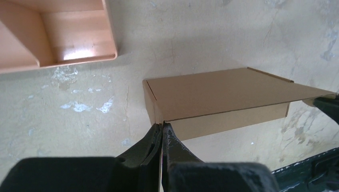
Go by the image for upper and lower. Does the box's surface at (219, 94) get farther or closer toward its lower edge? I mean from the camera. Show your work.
Normal (right, down, forward): x=-0.04, y=-0.93, z=-0.37
Result: Closer
